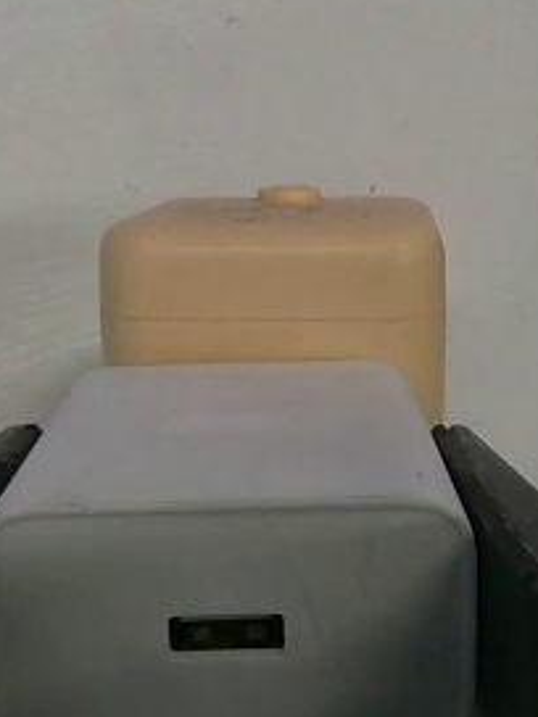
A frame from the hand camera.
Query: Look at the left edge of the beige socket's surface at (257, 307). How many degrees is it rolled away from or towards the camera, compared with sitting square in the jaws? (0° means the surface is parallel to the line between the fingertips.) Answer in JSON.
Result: {"direction": "away", "degrees": 4}
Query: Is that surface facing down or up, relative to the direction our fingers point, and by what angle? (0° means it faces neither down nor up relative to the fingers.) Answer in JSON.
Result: {"direction": "up", "degrees": 38}
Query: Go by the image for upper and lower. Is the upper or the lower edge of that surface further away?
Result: The lower edge
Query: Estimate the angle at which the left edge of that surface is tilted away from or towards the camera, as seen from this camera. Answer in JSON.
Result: {"direction": "away", "degrees": 6}
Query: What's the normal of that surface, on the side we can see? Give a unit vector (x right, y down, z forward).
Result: x=-0.09, y=0.26, z=-0.96
